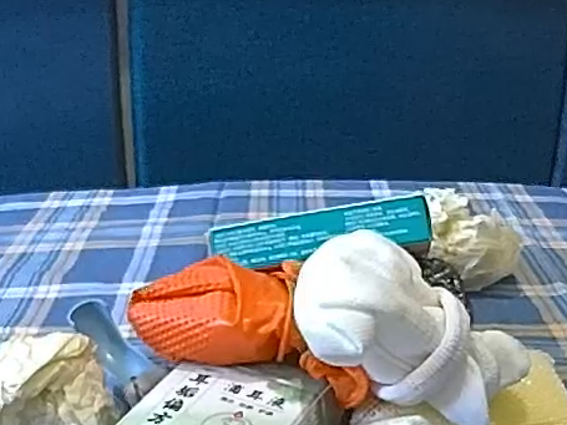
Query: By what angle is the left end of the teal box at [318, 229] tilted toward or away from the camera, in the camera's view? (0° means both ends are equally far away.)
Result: 4 deg away
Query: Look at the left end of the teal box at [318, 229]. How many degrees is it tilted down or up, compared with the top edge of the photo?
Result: 13 deg down
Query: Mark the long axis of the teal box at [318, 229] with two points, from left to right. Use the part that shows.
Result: [210, 255] and [427, 206]
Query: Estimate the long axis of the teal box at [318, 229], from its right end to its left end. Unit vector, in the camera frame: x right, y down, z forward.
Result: x=-0.97, y=0.23, z=0.11
